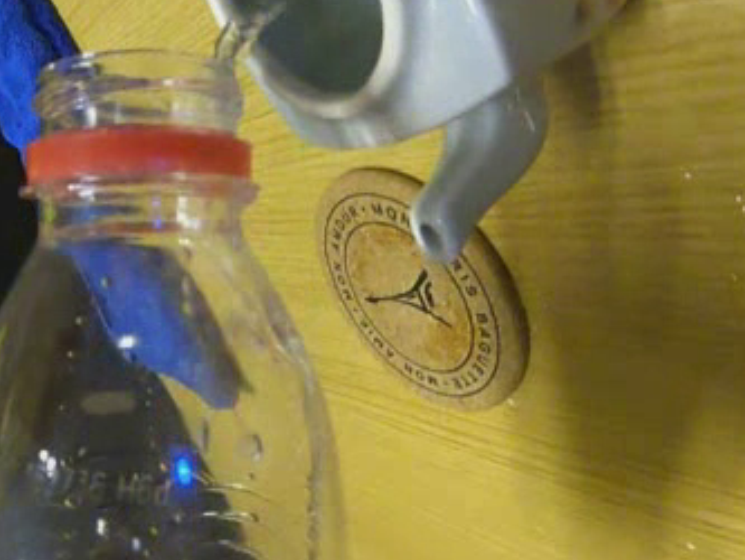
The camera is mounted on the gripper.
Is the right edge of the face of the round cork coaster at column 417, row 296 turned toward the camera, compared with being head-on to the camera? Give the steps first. Normal (right, down, forward): [-0.72, 0.44, -0.53]
Result: Yes.
